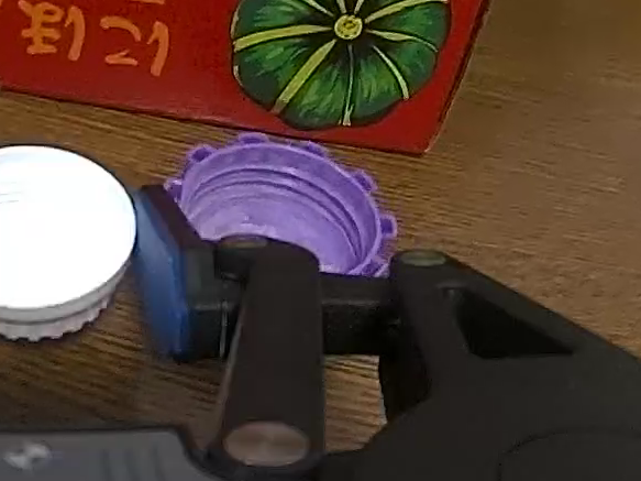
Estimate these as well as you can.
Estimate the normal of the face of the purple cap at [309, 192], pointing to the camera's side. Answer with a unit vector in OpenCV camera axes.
[0.21, -0.63, -0.74]
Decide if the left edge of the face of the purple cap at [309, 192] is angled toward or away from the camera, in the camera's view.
Toward.
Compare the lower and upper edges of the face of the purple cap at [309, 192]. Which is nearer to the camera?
The lower edge.
